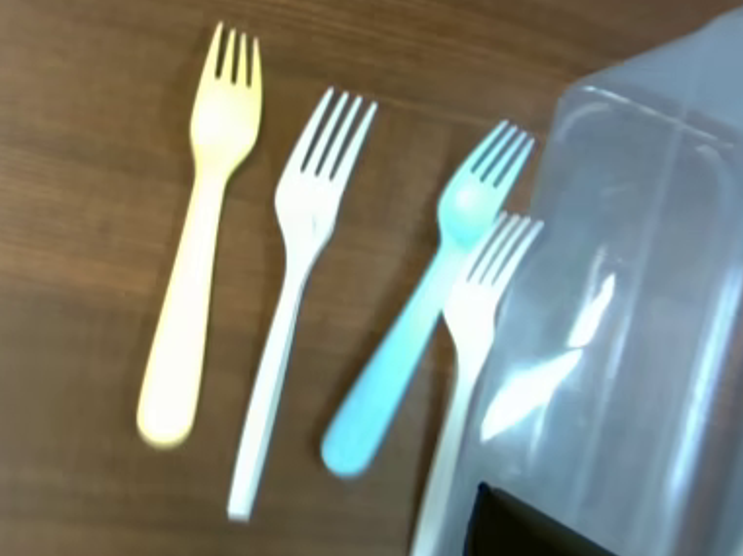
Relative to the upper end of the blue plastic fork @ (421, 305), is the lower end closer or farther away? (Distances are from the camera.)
Closer.
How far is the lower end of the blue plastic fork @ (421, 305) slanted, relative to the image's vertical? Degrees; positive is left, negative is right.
27
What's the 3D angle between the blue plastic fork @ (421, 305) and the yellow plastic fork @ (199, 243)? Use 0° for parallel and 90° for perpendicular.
18°.
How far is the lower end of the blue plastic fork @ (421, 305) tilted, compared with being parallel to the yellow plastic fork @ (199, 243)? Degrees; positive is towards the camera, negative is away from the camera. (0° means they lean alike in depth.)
11
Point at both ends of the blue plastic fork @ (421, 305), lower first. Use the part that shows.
(336, 473) and (512, 124)
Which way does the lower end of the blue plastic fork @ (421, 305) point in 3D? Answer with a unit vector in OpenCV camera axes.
(-0.43, 0.87, -0.23)
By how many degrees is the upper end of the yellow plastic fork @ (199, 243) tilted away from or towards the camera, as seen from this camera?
4° away.
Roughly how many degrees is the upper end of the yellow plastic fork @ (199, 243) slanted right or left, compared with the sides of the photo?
11° right.
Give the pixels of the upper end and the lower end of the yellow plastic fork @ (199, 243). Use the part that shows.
(240, 28) and (160, 447)
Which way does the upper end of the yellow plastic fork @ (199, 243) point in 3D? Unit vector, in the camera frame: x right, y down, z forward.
(0.18, -0.98, 0.06)
